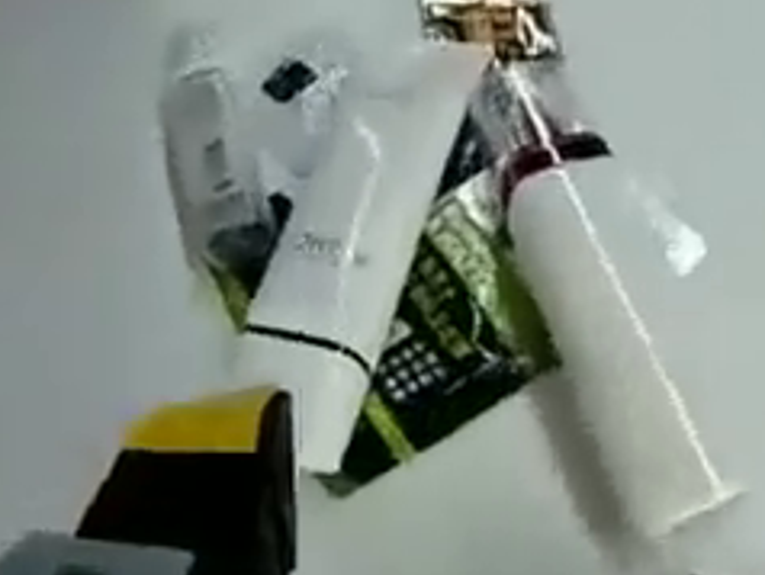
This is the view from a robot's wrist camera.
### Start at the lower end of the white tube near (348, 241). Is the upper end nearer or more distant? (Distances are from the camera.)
more distant

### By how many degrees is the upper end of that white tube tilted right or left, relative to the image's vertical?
21 degrees right

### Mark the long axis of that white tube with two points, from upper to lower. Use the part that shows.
(436, 26) and (271, 456)

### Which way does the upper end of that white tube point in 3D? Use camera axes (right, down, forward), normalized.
[0.27, -0.82, 0.50]

